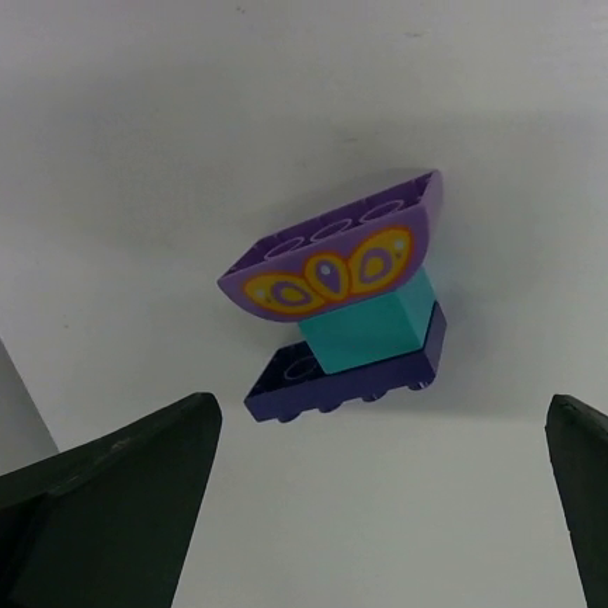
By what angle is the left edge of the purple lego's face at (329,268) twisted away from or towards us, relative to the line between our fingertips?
away by 8°

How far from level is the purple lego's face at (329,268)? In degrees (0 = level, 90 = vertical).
3°

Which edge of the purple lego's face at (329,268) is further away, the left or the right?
left

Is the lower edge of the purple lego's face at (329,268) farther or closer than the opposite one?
farther

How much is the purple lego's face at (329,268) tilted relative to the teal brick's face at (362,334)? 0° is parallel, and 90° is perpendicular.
1°

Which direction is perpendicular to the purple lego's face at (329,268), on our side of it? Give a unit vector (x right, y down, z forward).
x=-0.30, y=0.45, z=-0.84

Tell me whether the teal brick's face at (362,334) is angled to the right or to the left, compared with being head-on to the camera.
left

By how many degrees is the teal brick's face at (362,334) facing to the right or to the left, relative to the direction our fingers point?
left by 8°

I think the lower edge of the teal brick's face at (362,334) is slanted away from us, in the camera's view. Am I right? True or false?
true

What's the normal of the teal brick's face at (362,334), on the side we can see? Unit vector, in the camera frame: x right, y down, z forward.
x=-0.28, y=0.46, z=-0.84

